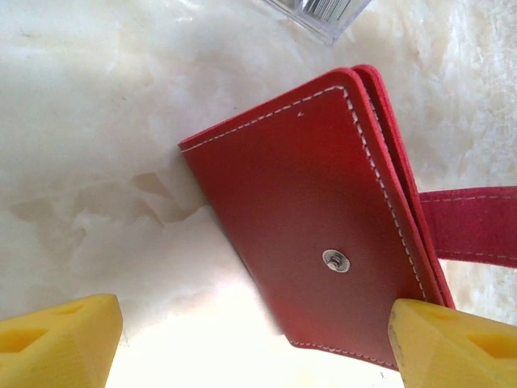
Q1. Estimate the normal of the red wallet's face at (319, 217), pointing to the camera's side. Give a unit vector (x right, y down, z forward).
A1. x=-0.57, y=0.52, z=-0.63

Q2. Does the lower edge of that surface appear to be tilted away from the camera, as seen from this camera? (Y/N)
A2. Y

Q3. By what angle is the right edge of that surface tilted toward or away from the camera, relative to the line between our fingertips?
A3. toward the camera by 35 degrees

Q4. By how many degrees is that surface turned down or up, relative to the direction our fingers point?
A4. down by 14 degrees

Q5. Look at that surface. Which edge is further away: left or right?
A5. the left edge

